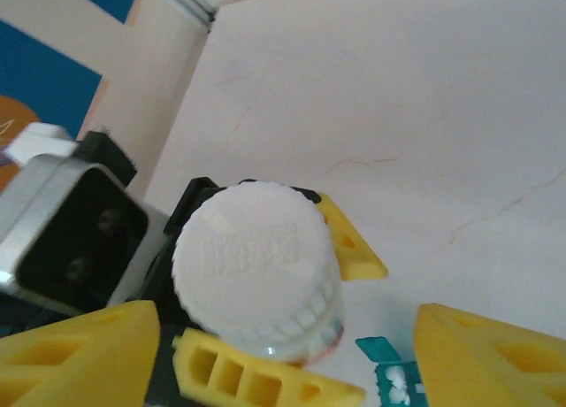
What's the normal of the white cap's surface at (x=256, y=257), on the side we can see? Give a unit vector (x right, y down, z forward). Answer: (-0.11, -0.44, -0.89)
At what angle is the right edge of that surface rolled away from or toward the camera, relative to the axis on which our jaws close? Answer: toward the camera by 6 degrees
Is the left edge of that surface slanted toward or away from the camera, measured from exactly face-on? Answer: away from the camera
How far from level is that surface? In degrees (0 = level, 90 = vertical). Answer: 30 degrees
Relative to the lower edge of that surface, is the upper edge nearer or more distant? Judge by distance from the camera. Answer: more distant
